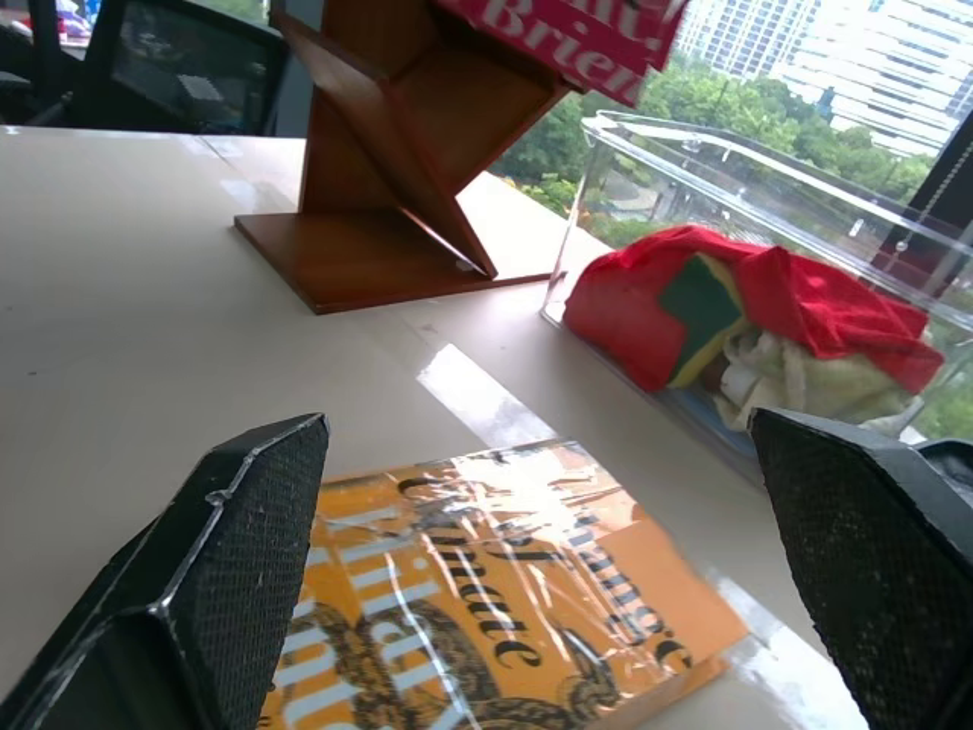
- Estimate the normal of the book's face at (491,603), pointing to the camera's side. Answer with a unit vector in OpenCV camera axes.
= [0.26, -0.82, -0.51]
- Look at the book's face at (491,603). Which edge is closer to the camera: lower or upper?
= lower
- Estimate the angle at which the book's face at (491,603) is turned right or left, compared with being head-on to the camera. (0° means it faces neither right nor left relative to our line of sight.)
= 19° right
